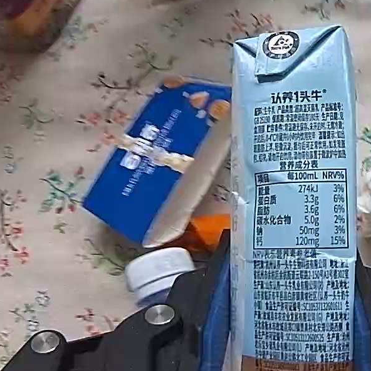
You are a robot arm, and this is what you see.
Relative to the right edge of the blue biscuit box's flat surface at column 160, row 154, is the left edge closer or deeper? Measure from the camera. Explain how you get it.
Normal (right, down, forward): [-0.46, -0.42, -0.78]
Result: deeper

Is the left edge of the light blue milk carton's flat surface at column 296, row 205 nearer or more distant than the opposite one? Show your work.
Normal (right, down, forward): [-0.44, -0.13, -0.89]
Result: more distant

